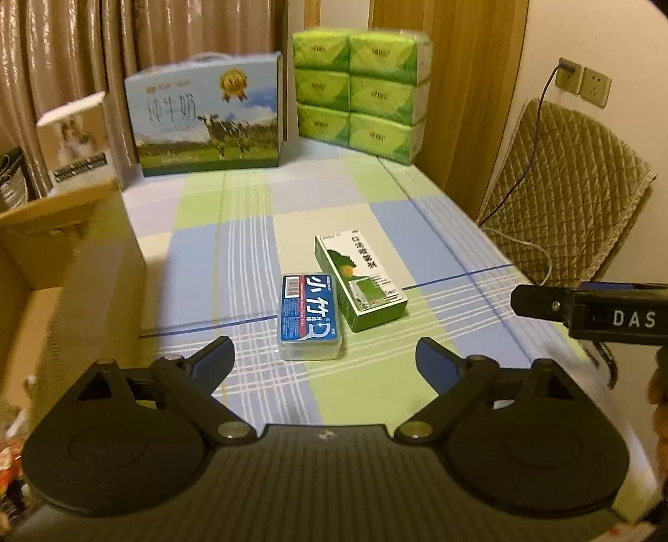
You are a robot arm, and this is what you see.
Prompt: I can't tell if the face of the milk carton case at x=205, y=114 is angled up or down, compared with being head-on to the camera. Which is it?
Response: Down.

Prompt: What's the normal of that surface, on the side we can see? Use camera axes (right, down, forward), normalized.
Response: (0.11, 0.68, -0.72)

